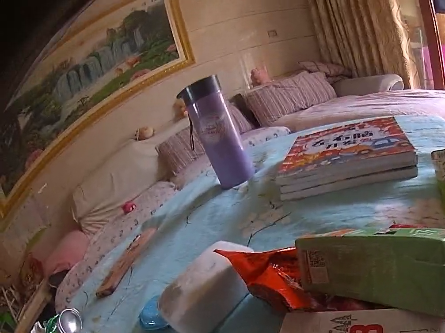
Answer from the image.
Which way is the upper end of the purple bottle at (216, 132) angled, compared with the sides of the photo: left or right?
left

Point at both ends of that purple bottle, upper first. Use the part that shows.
(196, 81) and (239, 185)

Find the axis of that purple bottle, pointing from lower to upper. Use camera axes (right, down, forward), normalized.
(-0.44, -0.89, -0.11)

